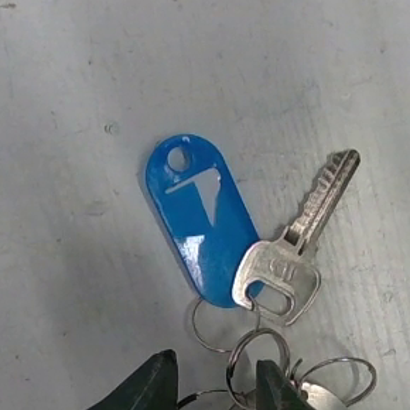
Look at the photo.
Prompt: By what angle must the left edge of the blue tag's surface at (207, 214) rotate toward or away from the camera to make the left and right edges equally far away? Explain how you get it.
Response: Normal (right, down, forward): (0.07, -0.03, -1.00)
Result: turn it 4 degrees away from the camera

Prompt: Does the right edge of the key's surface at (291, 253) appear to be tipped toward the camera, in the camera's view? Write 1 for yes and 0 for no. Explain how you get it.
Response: Normal (right, down, forward): (0.19, 0.03, -0.98)
Result: 0

